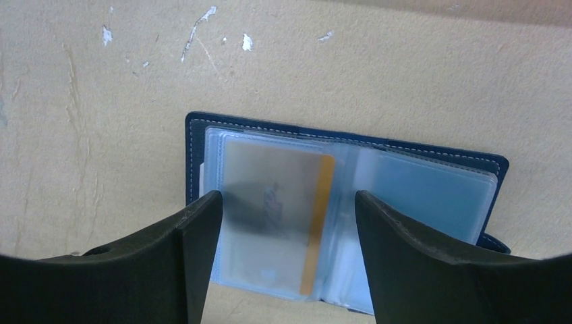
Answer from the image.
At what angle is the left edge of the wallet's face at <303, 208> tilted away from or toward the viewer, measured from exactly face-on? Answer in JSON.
{"direction": "away", "degrees": 8}
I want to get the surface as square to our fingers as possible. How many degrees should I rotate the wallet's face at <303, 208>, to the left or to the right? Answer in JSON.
{"turn": "right", "degrees": 11}
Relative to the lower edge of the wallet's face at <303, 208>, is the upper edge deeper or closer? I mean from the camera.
closer
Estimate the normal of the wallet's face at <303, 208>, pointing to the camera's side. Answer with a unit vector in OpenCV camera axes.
(-0.17, 0.29, -0.94)
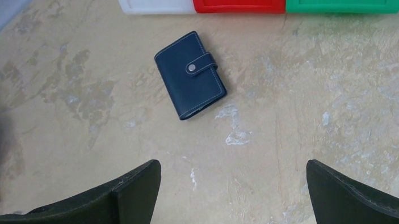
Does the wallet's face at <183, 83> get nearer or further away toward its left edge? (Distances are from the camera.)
further away
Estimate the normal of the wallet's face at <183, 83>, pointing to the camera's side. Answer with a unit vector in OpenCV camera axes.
(-0.42, -0.18, -0.89)
